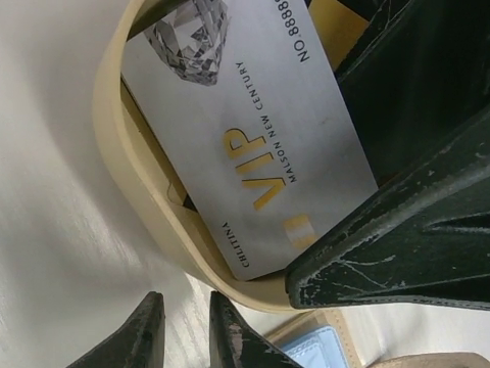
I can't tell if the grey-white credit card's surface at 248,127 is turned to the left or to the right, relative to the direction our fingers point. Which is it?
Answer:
To the left.
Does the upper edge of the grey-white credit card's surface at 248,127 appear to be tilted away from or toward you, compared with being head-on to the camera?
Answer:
Toward me.
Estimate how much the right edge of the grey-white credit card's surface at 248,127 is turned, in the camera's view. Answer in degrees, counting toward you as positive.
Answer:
3
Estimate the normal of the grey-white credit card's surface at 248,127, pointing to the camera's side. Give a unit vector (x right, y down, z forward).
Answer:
x=-0.07, y=0.28, z=-0.96
